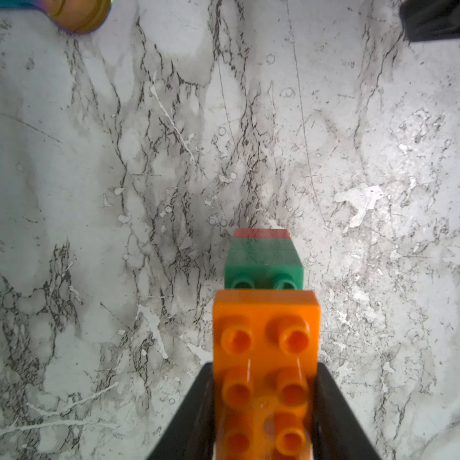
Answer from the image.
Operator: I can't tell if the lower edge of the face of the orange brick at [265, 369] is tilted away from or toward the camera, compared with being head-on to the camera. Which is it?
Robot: away
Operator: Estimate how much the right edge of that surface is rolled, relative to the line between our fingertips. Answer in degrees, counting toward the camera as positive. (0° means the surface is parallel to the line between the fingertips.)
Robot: -2
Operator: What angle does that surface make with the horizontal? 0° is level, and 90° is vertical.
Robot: 6°
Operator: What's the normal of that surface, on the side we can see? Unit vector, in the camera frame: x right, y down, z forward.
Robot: [-0.07, 0.16, -0.99]
